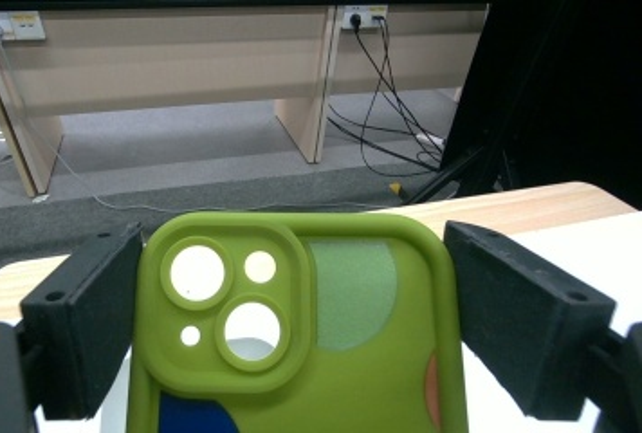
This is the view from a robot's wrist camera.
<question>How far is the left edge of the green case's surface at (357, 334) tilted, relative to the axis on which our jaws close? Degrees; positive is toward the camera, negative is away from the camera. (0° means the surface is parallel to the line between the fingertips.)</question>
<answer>3</answer>
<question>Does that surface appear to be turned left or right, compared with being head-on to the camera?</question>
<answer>right</answer>
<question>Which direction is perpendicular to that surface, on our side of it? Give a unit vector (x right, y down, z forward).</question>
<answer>(0.20, -0.15, -0.97)</answer>
